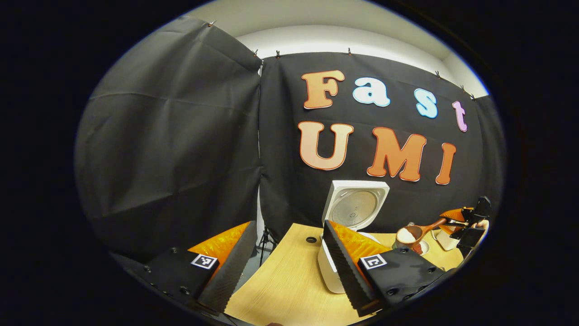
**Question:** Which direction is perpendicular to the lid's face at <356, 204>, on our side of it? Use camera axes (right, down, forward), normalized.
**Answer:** (0.08, 0.31, -0.95)

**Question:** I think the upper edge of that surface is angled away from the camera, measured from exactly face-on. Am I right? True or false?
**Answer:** false

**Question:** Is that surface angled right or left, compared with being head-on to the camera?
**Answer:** right

